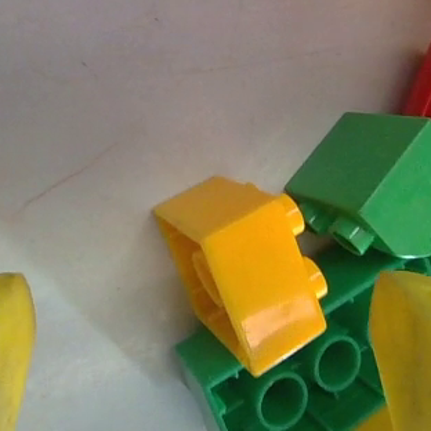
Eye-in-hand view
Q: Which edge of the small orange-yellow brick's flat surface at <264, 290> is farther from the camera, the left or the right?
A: the right edge
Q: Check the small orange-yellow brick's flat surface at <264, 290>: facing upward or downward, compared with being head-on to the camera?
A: down
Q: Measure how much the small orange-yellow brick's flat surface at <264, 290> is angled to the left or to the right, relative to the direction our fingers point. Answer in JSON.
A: {"direction": "right", "degrees": 24}
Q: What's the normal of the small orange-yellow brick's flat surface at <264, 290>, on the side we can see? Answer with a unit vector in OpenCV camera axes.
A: x=0.40, y=0.20, z=-0.90
